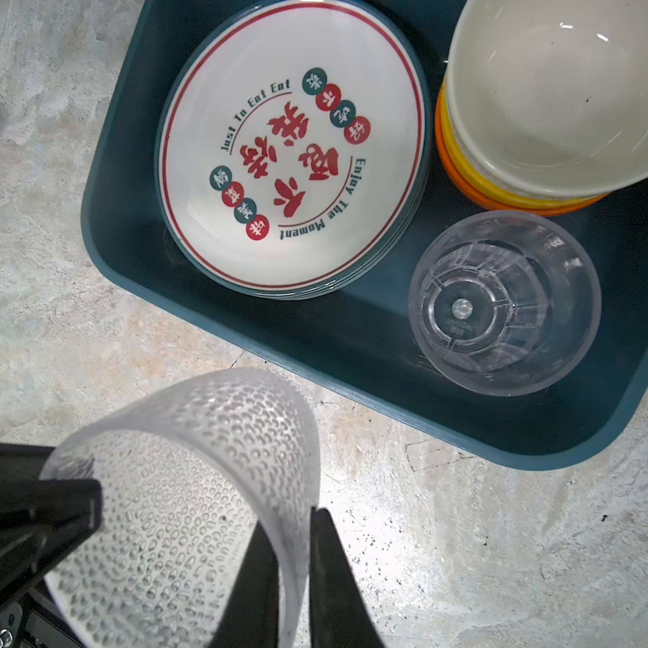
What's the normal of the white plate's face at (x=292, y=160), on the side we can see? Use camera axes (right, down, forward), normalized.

(-0.17, -0.04, -0.98)

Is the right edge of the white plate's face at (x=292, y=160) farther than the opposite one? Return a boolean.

false

